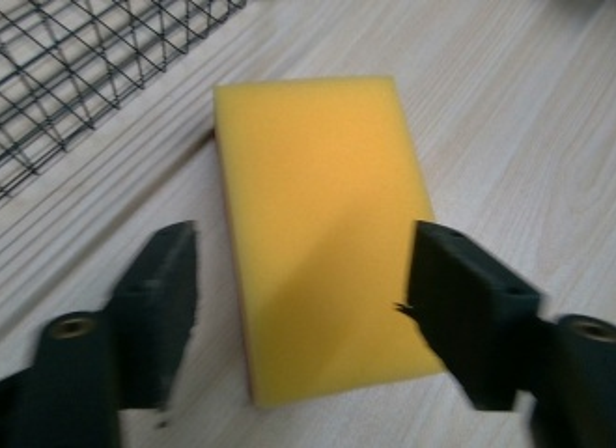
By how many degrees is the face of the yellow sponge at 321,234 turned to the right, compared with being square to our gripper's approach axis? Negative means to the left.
10
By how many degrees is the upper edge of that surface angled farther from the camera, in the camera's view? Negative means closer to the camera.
15
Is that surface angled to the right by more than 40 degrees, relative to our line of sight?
Nope
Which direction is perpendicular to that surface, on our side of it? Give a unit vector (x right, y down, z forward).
(0.23, -0.28, -0.93)
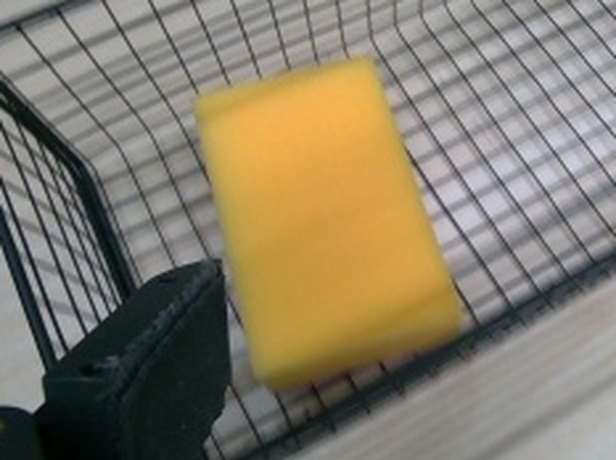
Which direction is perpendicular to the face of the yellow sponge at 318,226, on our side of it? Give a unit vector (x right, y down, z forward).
(-0.14, -0.35, -0.93)
